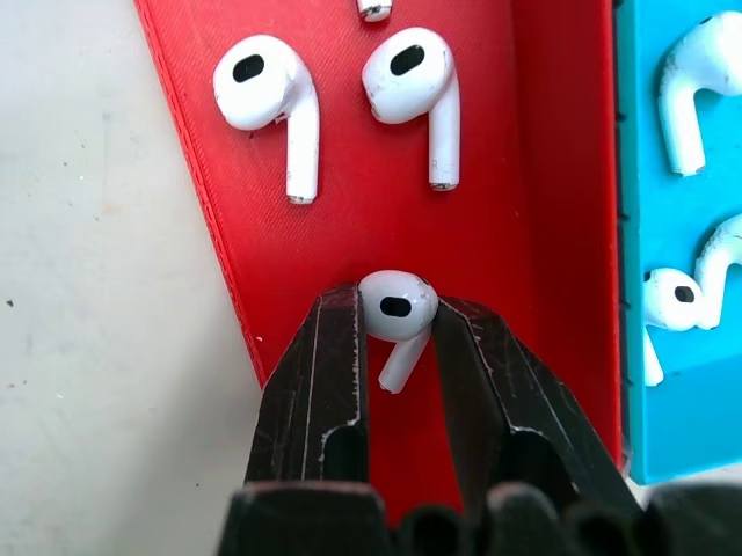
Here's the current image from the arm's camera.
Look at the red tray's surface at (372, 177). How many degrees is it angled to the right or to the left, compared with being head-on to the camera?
5° right
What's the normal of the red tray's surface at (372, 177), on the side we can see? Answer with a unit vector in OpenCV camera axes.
[0.08, 0.31, -0.95]
